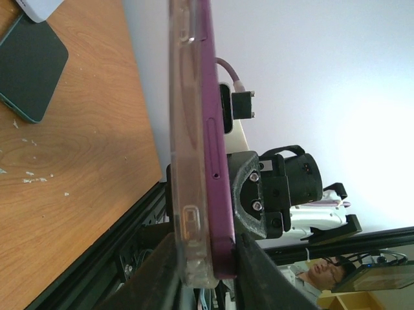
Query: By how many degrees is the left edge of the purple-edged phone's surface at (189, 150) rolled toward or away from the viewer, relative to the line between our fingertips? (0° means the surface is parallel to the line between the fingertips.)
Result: 1 degree toward
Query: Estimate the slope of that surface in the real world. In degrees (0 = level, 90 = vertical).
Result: 83 degrees
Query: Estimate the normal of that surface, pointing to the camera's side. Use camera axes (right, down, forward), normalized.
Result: x=0.01, y=-0.09, z=-1.00
